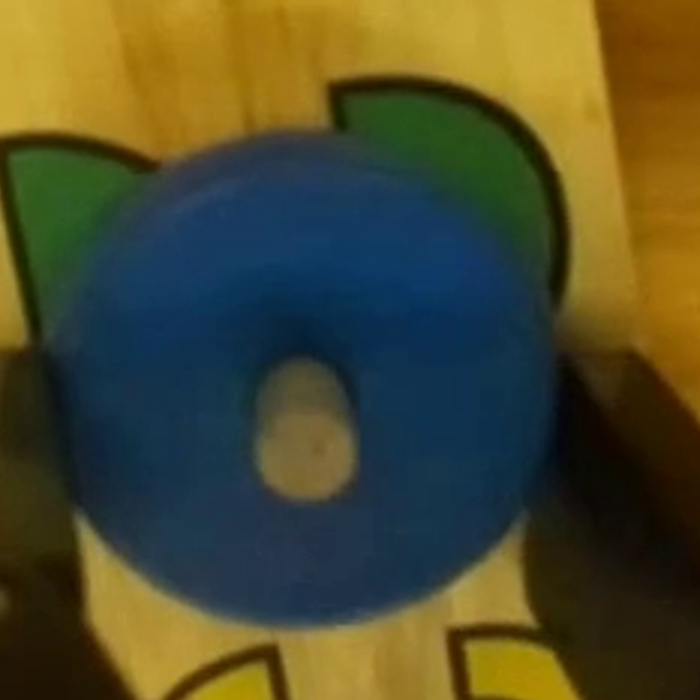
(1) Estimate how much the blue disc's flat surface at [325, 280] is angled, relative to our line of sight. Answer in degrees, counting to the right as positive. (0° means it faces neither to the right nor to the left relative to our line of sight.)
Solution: 5
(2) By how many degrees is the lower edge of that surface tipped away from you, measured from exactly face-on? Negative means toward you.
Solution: 12
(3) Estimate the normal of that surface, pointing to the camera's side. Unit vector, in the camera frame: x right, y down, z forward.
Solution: (0.09, 0.24, -0.97)
